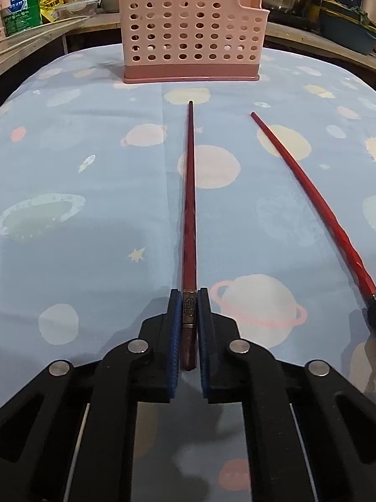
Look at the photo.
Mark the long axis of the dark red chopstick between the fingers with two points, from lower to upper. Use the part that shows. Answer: (188, 370) and (190, 101)
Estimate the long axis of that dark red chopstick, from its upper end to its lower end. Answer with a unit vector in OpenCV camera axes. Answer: x=-0.01, y=0.85, z=-0.52
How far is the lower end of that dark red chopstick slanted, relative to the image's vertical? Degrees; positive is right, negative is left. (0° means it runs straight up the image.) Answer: 0
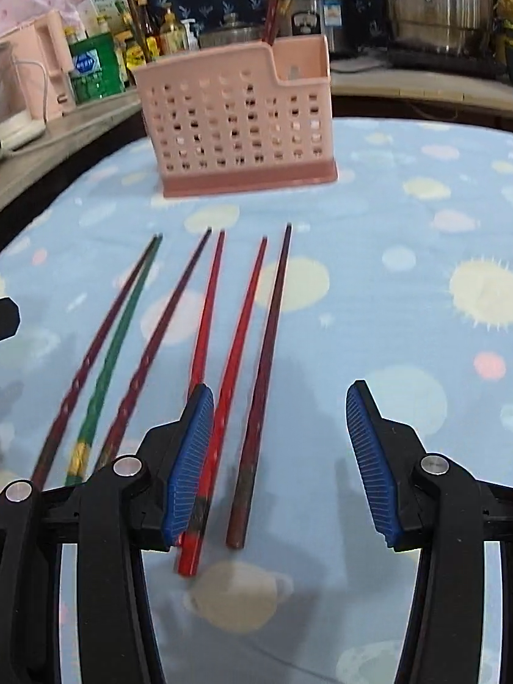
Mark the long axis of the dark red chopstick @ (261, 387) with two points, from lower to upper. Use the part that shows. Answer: (234, 549) and (289, 223)
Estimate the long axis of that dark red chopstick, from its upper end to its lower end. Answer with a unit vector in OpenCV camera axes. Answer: x=-0.15, y=0.76, z=-0.63
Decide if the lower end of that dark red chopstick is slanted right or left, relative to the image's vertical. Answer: Left.
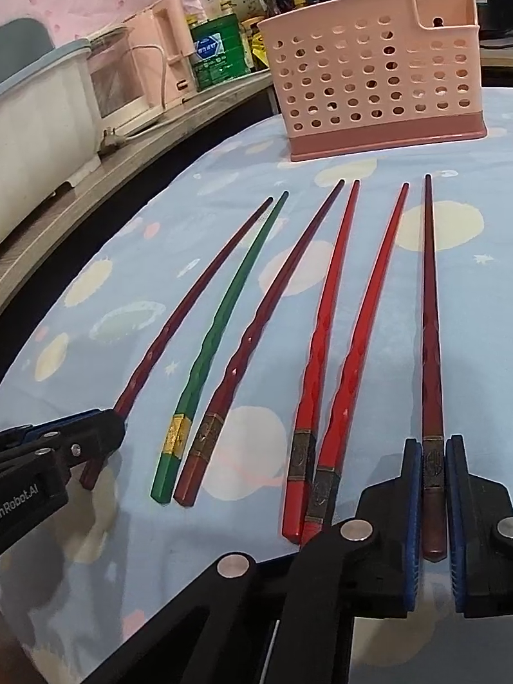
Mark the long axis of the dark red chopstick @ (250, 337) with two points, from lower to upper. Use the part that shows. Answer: (180, 504) and (343, 180)
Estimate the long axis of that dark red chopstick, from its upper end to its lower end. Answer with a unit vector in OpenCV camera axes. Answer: x=-0.38, y=0.75, z=-0.54
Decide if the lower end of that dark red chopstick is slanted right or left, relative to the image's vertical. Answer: Left.
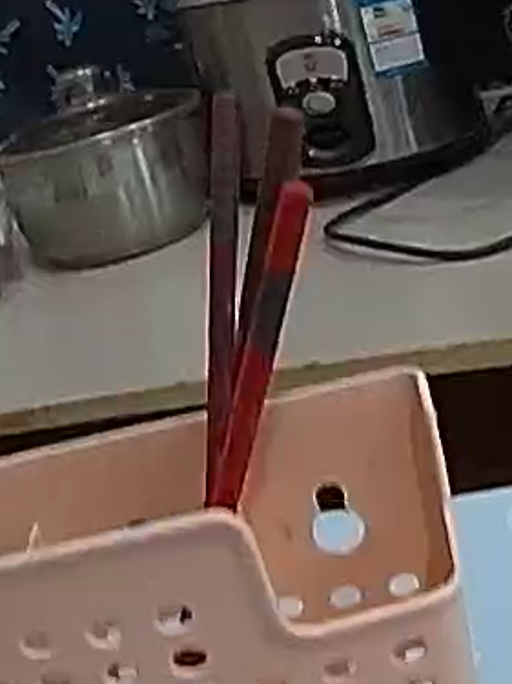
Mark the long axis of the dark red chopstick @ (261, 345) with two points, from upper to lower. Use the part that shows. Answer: (299, 181) and (222, 509)
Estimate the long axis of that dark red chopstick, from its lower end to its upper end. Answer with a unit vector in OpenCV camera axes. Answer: x=0.21, y=-0.91, z=-0.35
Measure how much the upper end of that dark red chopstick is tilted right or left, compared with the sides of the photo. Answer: 13 deg right.
